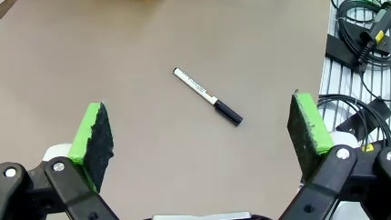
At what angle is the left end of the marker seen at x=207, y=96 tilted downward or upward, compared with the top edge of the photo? Upward by 39°.
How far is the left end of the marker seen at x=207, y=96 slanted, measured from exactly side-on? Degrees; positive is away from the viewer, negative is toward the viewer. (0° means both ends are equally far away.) 13
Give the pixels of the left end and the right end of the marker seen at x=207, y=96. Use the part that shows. x=174, y=69 and x=240, y=122
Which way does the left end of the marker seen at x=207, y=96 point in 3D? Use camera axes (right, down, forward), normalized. x=-0.74, y=-0.63, z=0.23
